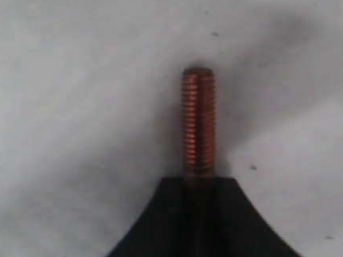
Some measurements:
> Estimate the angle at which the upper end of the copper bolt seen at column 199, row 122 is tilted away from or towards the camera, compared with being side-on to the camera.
11° towards
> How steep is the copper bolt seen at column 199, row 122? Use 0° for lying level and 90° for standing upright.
10°
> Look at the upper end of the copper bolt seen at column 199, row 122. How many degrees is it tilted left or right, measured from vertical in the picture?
0°
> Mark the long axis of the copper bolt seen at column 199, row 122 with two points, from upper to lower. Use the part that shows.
column 199, row 68 and column 199, row 177
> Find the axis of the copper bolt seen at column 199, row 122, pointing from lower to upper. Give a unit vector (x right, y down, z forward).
x=-0.01, y=-0.98, z=-0.20
